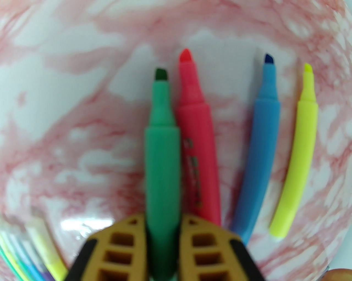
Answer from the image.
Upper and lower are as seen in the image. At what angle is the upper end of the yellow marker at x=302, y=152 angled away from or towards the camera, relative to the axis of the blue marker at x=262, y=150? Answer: 0 degrees
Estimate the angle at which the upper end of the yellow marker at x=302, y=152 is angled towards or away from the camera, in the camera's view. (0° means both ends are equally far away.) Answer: 6 degrees towards
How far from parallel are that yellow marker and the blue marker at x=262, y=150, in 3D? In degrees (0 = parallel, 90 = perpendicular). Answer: 0 degrees
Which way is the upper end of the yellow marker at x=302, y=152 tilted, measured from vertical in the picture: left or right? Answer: Right
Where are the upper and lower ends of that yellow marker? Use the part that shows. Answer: x=307, y=63 and x=275, y=237
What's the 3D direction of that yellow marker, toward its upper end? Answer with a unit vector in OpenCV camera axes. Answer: x=0.12, y=-0.98, z=-0.13
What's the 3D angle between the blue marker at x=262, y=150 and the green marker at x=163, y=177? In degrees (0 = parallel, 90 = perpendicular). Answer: 10 degrees
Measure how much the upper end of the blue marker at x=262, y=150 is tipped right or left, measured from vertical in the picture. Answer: 10 degrees right
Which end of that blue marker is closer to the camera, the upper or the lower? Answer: Upper
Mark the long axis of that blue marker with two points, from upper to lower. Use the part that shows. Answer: x=269, y=54 and x=236, y=242
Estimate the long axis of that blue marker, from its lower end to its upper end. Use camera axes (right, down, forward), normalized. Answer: x=0.12, y=-0.98, z=-0.12
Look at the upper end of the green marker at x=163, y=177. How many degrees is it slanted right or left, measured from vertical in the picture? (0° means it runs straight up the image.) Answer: 0 degrees
